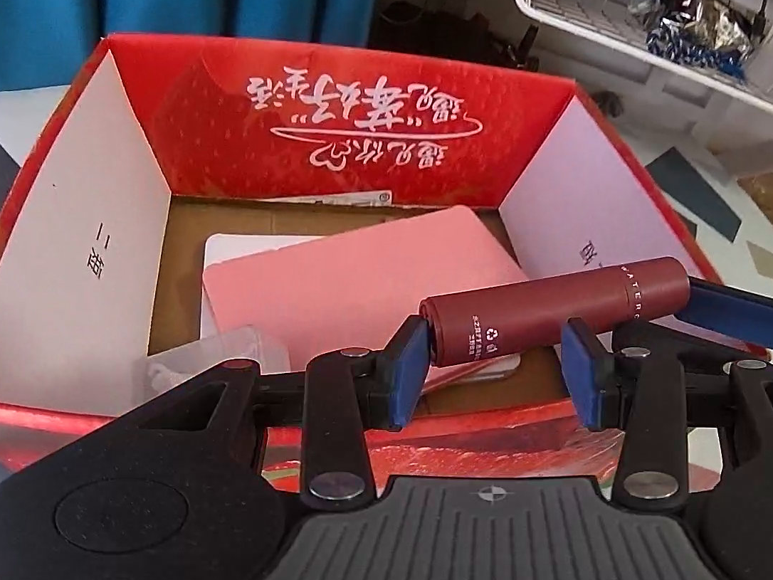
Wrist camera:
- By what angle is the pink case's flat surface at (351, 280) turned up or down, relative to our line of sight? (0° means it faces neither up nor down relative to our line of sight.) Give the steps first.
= Normal (right, down, forward): (0.15, -0.62, -0.77)
Result: 40° up
